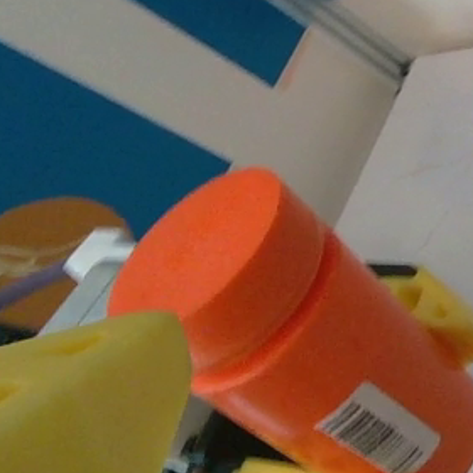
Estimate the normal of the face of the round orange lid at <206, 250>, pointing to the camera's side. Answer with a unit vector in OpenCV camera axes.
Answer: x=-0.62, y=-0.59, z=-0.52
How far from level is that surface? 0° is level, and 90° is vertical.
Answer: 18 degrees
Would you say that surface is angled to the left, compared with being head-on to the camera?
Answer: Yes
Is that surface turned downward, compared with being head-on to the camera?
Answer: No
